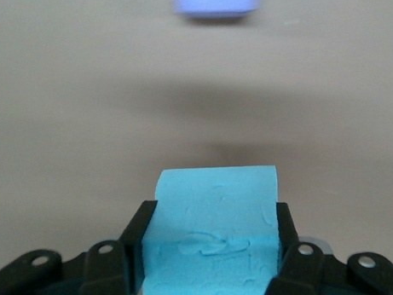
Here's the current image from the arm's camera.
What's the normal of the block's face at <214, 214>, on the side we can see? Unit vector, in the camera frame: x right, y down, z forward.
[-0.10, -0.89, -0.43]
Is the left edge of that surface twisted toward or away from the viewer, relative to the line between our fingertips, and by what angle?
2 deg away
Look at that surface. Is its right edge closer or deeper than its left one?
Closer
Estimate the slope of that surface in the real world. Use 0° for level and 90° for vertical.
83 deg
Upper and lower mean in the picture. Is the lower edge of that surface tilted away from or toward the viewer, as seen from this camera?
Toward
